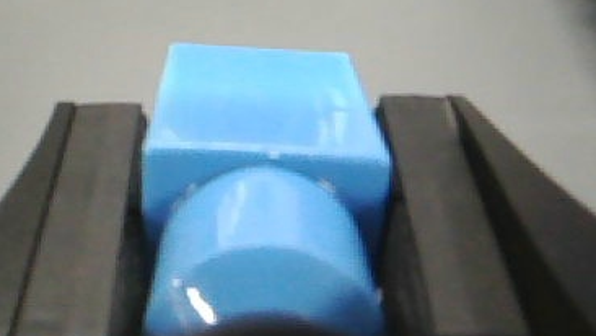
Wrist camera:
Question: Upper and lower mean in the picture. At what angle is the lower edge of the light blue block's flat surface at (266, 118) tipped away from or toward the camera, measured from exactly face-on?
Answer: Toward by 54°.

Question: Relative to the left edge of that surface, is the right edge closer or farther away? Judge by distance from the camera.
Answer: Farther away.

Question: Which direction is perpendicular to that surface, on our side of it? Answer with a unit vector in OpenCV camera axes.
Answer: (0.11, -0.77, -0.63)

